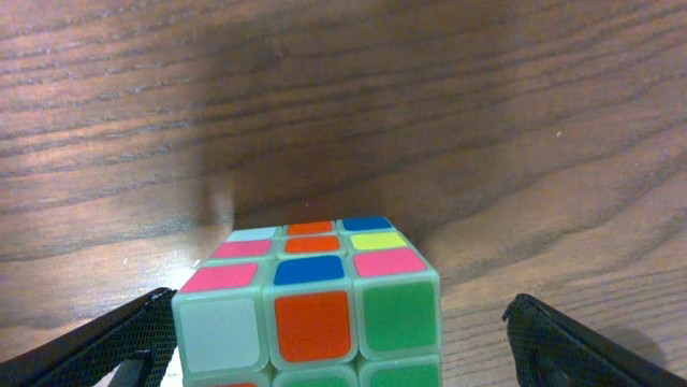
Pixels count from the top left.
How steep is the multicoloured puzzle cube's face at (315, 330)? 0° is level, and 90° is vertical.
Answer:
2°
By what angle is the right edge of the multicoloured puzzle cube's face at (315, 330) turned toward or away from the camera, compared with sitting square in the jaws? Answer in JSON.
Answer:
{"direction": "away", "degrees": 3}
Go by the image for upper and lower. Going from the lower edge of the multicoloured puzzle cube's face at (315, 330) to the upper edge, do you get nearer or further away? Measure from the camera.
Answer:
nearer
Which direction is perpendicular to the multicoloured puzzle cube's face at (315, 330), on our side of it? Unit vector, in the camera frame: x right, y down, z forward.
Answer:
[0.06, 0.10, -0.99]
